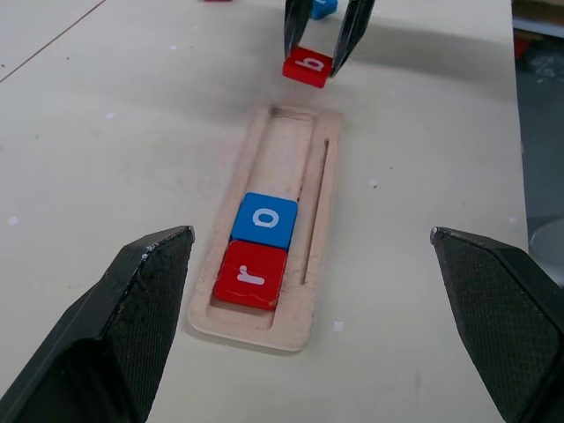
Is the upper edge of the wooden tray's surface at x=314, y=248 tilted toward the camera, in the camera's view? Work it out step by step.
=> Normal (right, down, forward): [0.03, -0.54, -0.84]
Result: no
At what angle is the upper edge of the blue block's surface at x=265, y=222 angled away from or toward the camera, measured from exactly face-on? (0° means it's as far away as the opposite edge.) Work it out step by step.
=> Normal (right, down, forward): [0.03, -0.55, -0.84]
Result: away by 31 degrees
